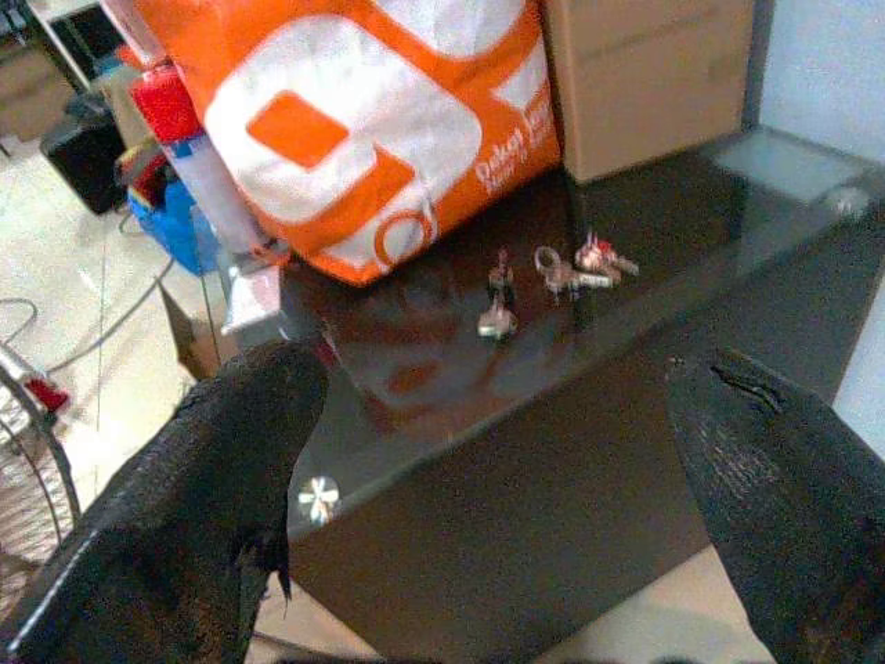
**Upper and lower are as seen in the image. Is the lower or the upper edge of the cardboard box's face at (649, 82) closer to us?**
The upper edge.

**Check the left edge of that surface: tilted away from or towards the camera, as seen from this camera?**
Towards the camera.

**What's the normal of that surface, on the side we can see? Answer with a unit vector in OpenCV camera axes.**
x=0.22, y=0.65, z=-0.73

